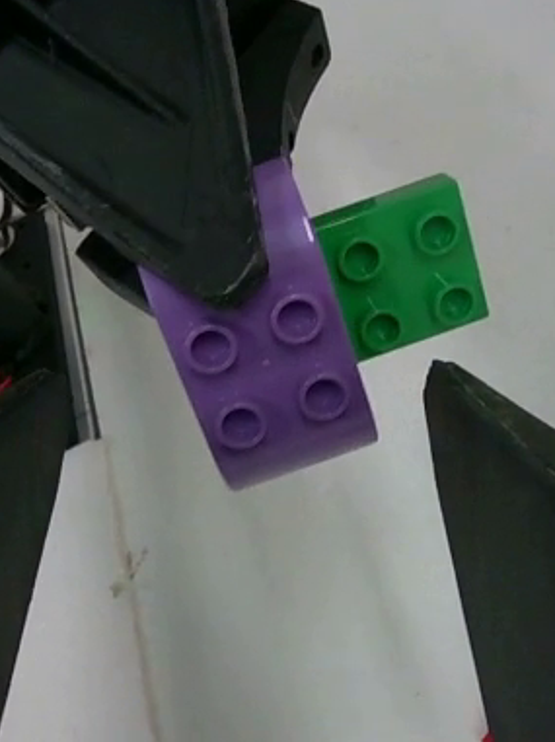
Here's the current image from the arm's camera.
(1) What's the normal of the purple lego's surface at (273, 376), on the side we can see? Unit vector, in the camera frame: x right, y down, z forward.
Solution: (0.04, 0.45, -0.89)
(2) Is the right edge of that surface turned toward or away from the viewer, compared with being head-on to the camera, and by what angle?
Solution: away by 2°
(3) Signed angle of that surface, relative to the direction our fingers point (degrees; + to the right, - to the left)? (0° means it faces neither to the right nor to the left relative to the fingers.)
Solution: 2
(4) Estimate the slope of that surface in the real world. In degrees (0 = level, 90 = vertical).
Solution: 57°
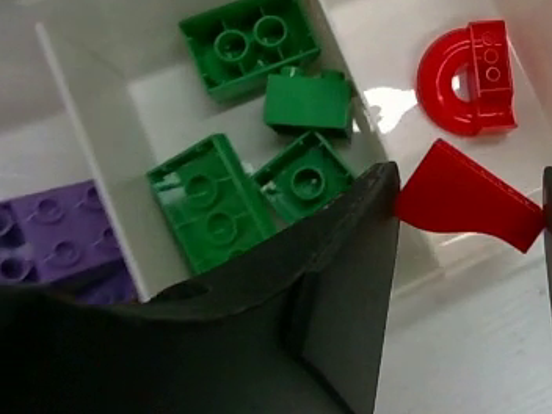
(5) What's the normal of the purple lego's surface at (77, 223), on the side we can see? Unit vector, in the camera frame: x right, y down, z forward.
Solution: (0.44, -0.24, -0.86)
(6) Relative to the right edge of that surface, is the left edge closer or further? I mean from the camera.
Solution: closer
